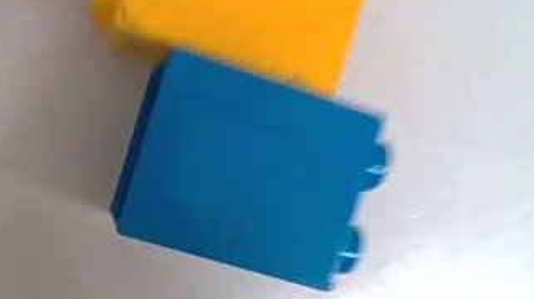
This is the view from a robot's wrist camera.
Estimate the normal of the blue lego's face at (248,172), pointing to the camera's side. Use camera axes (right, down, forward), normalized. x=0.26, y=0.01, z=-0.96
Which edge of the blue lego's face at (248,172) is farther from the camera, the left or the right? the right edge
